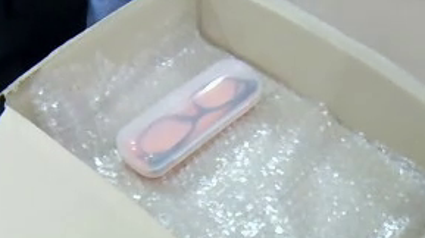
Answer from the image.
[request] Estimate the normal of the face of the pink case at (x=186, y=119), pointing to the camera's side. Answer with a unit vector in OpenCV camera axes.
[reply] x=0.03, y=-0.64, z=-0.77
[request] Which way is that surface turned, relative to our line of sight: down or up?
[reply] up
